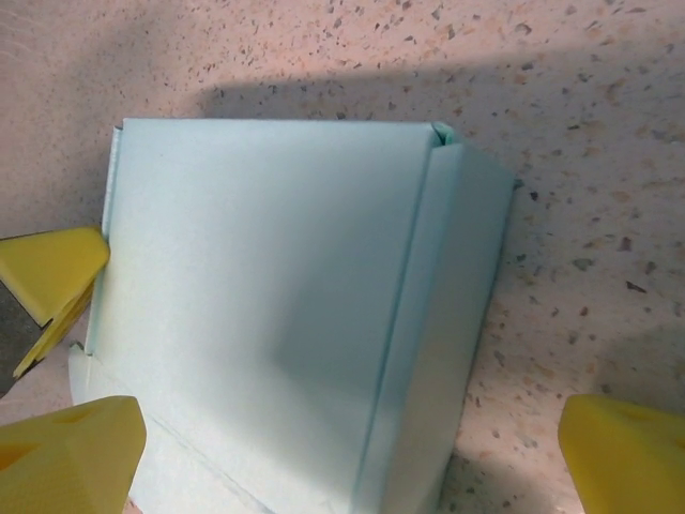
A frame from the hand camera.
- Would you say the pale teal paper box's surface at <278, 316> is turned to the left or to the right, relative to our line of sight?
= to the left
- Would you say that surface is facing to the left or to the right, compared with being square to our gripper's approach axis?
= to the left
